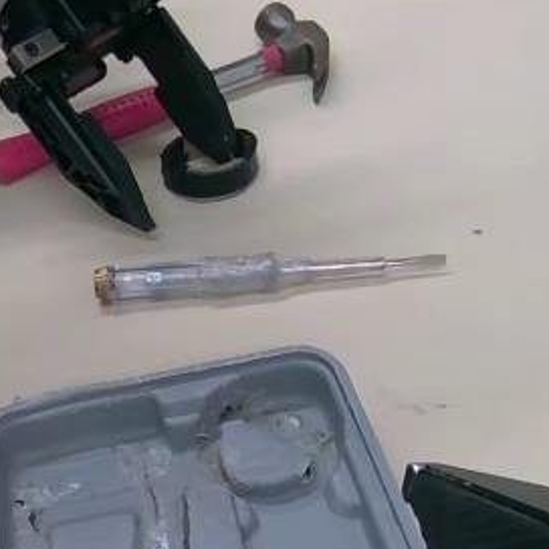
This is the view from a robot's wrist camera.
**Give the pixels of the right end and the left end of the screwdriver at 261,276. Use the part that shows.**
445,263 and 94,288

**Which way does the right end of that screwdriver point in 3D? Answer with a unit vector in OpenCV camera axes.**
[0.99, -0.05, 0.09]

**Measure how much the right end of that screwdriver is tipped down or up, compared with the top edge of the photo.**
Up by 4°.

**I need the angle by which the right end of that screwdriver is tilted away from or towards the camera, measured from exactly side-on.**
Away by 5°.

